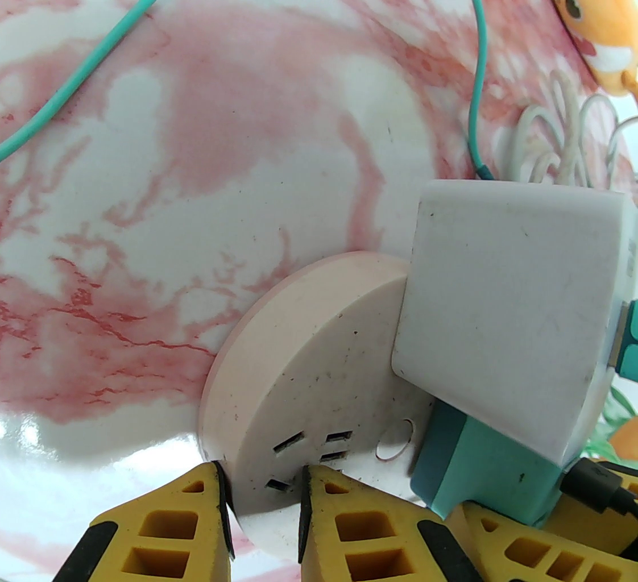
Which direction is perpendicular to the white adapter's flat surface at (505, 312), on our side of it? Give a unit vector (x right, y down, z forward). [-0.80, 0.04, -0.59]
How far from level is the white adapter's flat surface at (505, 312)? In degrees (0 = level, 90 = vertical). 87°
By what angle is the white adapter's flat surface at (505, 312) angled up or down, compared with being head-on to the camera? Down by 5°
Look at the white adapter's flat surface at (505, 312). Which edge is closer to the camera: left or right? Right
